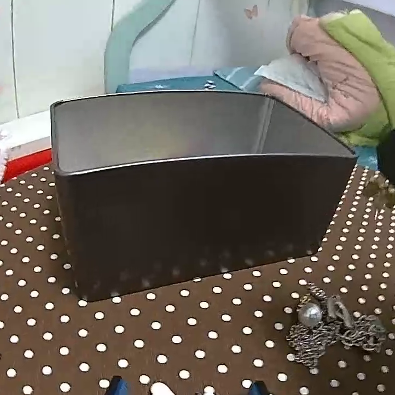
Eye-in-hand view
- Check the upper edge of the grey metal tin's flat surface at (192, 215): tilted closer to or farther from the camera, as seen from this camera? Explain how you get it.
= Normal (right, down, forward): [0.37, 0.55, -0.75]
Result: closer
